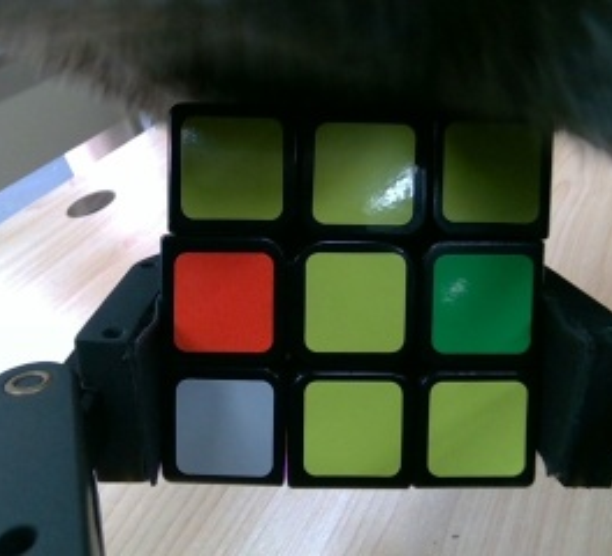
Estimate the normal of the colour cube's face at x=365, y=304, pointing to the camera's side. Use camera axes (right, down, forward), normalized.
[0.02, 0.05, -1.00]
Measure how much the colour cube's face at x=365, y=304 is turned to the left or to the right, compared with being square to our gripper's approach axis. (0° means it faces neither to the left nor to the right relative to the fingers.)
Left by 2°.
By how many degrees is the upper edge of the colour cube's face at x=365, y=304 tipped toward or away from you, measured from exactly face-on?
Toward by 6°.
